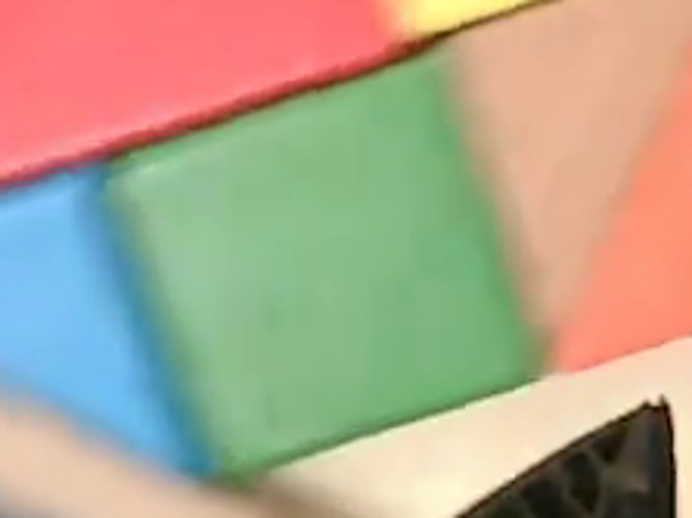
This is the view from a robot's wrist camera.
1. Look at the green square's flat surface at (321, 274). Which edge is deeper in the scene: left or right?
the left edge
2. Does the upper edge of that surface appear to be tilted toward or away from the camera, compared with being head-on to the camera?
toward the camera
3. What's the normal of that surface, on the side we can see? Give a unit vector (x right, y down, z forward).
(-0.28, 0.21, -0.94)
